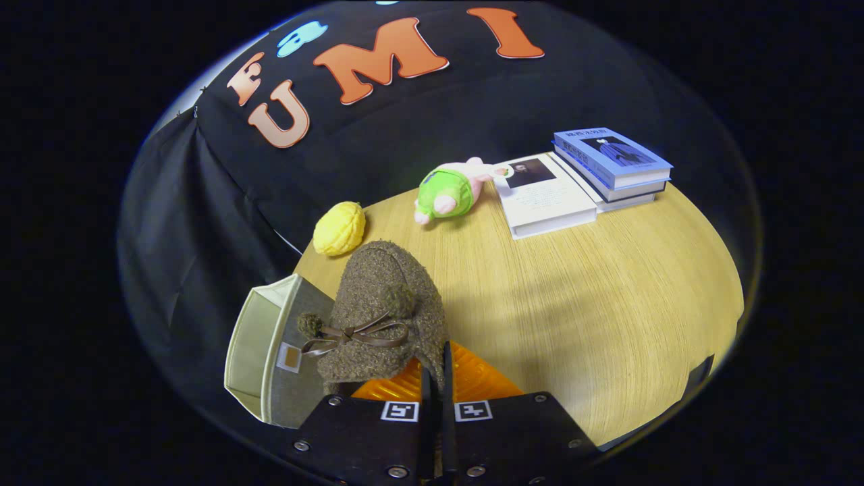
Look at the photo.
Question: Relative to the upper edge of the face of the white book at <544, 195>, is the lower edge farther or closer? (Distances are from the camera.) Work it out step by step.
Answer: Normal (right, down, forward): [-0.41, -0.64, -0.65]
Result: closer

